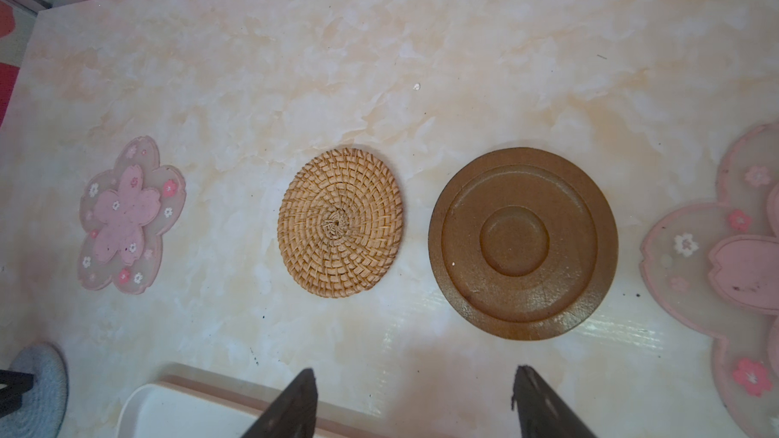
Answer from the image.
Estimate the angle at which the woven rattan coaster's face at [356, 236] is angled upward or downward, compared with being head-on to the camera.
8 degrees up
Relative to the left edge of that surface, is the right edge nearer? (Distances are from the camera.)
yes
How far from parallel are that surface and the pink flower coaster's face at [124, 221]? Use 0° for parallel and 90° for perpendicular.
1 degree
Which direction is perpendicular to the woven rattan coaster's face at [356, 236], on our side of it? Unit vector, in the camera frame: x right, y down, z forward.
(-0.35, -0.18, -0.92)
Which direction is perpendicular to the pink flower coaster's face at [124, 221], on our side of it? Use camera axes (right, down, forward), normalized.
(-0.35, -0.19, -0.91)
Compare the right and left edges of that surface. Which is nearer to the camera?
right
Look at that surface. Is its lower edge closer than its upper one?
yes
